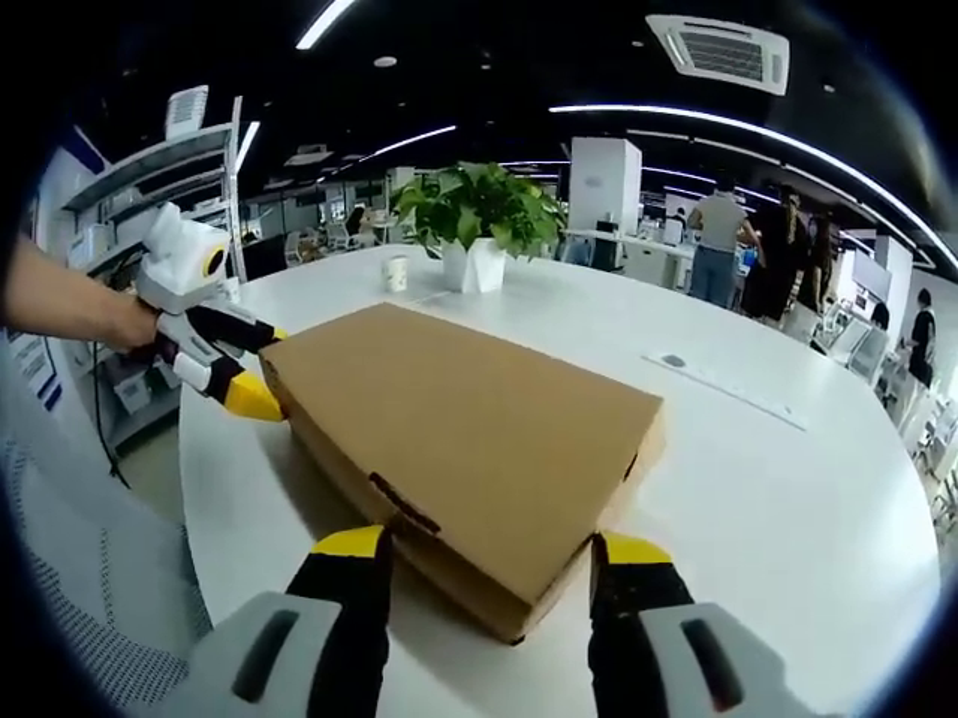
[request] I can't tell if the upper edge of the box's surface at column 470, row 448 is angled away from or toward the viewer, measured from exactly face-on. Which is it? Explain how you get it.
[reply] Normal (right, down, forward): x=-0.02, y=-0.88, z=-0.47
Result: Away
